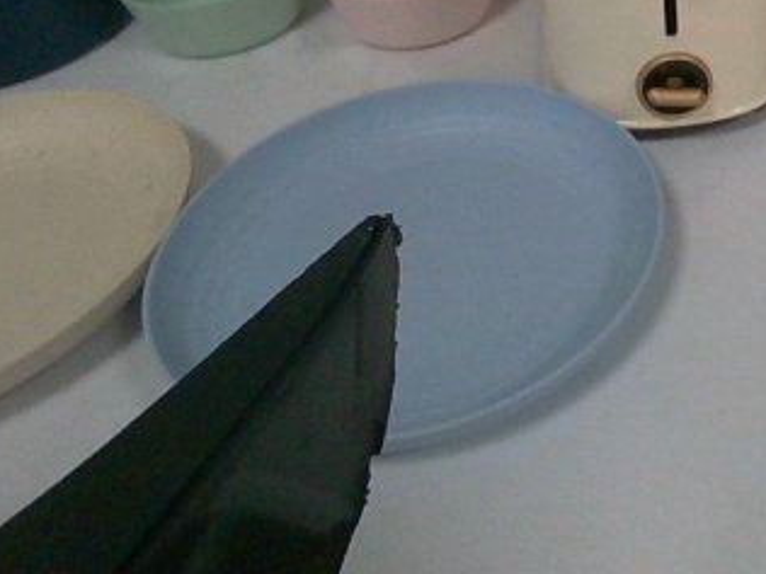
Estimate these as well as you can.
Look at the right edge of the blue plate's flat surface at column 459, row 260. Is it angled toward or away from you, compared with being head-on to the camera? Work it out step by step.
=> Normal (right, down, forward): (-0.19, -0.70, -0.69)
Result: toward
